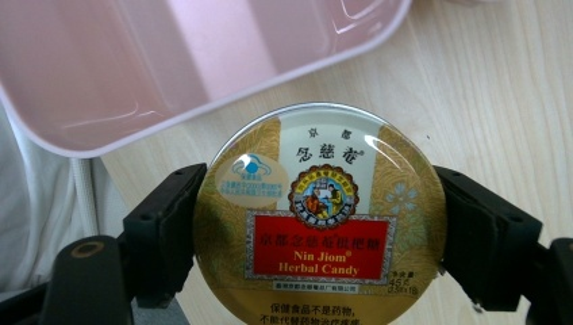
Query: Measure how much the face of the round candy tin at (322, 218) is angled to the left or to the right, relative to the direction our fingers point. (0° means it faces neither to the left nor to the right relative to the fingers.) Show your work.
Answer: Normal (right, down, forward): x=-0.02, y=0.20, z=-0.98
Fingers: x=-0.01, y=-0.31, z=0.95
Result: 1° left
